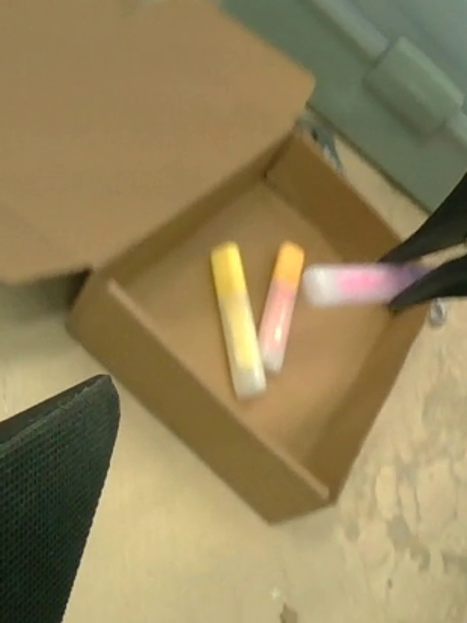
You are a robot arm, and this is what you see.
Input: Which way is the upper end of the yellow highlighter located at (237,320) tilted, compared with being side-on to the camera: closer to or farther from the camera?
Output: farther
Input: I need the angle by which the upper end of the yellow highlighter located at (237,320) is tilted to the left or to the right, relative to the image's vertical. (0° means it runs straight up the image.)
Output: 11 deg left
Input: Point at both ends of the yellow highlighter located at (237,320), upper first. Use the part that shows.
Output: (223,243) and (251,397)
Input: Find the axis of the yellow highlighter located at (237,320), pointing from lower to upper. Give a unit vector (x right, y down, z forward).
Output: (-0.17, -0.90, 0.40)
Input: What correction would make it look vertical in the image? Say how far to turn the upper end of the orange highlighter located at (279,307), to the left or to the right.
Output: turn it 12 deg left
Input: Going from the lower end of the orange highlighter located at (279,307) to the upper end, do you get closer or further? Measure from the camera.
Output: further
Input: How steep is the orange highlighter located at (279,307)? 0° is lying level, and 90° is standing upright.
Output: 2 deg
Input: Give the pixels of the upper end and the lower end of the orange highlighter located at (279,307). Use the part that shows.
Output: (293,243) and (266,371)
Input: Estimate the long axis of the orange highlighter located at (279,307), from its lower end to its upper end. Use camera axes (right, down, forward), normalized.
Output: (0.21, -0.79, 0.57)
